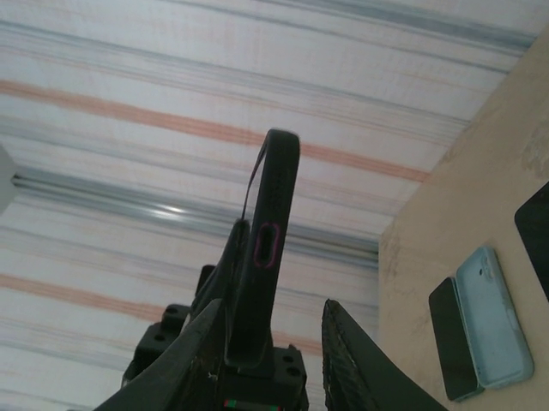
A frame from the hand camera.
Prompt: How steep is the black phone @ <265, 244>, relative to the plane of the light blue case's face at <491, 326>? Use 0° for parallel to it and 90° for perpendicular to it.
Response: 0 degrees.

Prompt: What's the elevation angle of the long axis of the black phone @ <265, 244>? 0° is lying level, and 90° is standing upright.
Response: 1 degree.

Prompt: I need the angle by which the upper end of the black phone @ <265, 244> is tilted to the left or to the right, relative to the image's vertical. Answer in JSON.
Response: {"direction": "right", "degrees": 11}

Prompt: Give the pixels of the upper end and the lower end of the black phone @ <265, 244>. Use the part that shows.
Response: <288, 131> and <240, 367>

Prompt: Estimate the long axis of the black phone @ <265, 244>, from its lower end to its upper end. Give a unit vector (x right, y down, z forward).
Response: (0.20, -0.98, 0.04)

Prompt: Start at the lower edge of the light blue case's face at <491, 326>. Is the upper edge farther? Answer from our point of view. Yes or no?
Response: Yes.

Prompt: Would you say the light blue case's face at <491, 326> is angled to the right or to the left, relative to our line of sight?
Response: Left.

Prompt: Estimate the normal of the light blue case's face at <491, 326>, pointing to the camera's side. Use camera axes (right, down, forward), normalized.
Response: (-0.98, -0.19, 0.00)

